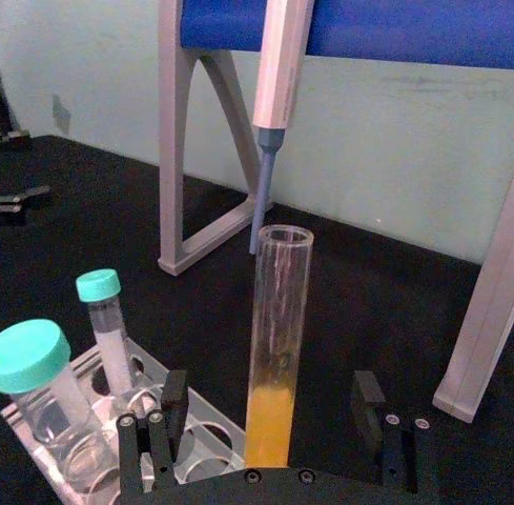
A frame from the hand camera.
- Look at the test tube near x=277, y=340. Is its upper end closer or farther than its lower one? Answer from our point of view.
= closer
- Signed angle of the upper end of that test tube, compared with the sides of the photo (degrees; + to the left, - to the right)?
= -5
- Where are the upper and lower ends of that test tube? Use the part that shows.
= x=287, y=225 and x=266, y=468
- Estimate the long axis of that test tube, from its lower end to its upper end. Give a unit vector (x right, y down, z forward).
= [0.05, -0.92, -0.38]
